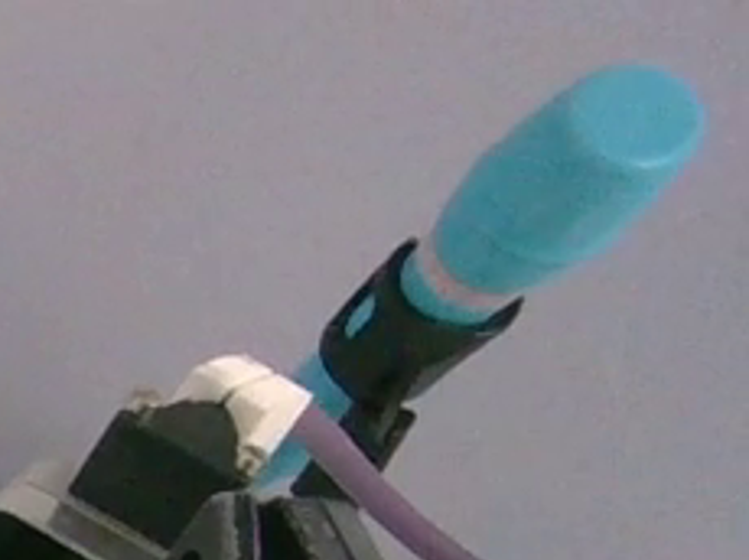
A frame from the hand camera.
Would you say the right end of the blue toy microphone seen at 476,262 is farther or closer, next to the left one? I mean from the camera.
Closer.
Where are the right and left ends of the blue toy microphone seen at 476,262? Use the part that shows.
681,81 and 311,412
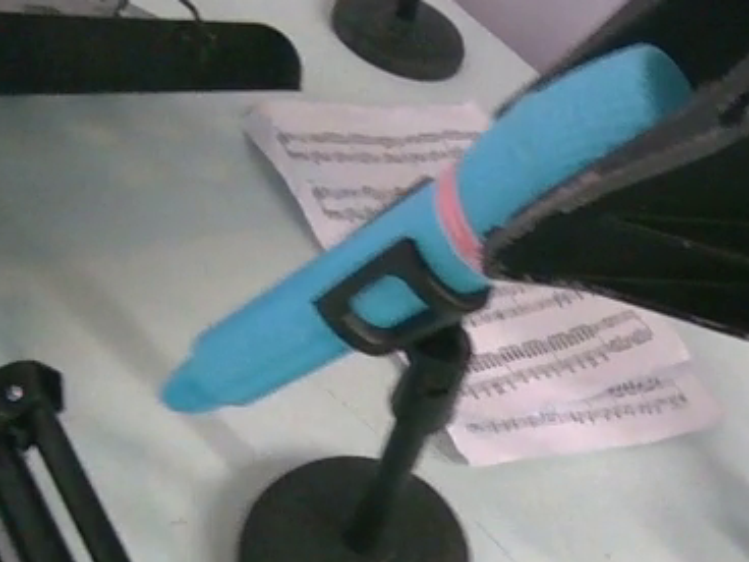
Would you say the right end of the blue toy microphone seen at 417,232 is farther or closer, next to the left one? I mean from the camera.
Closer.
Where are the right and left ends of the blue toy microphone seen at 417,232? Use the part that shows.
673,55 and 167,406
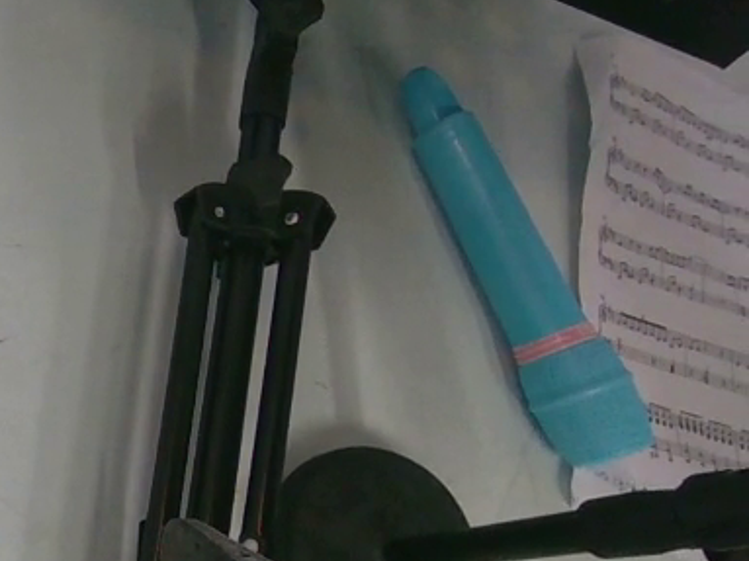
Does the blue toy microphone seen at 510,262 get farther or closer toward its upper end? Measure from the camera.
Farther.
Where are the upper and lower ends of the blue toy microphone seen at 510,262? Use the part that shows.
412,72 and 613,461
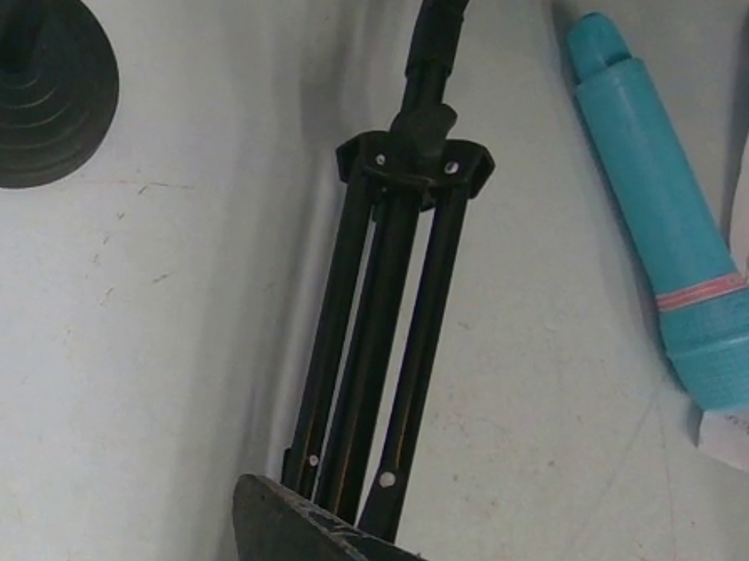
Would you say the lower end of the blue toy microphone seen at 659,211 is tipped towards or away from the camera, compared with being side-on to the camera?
Towards the camera.
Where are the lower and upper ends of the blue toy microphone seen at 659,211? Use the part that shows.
725,410 and 595,11
